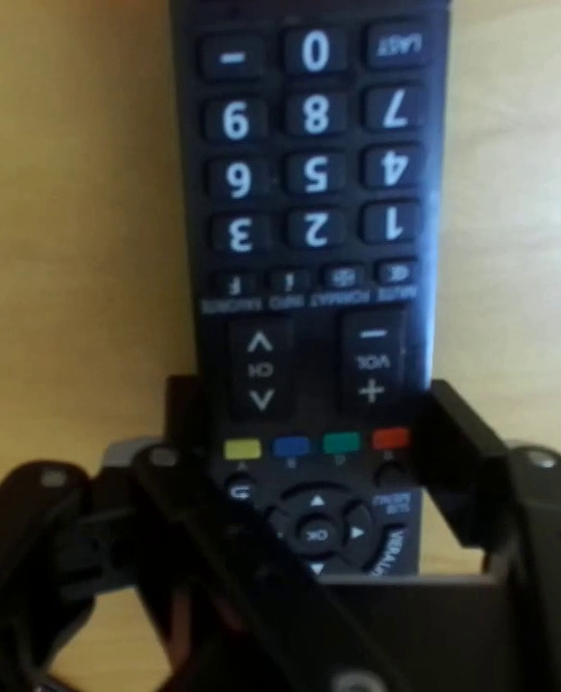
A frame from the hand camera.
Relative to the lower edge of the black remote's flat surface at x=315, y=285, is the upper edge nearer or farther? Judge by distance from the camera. Nearer
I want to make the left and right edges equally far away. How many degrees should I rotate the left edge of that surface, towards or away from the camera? Turn it away from the camera by 12°
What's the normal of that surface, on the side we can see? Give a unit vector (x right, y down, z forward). (0.16, 0.35, -0.92)
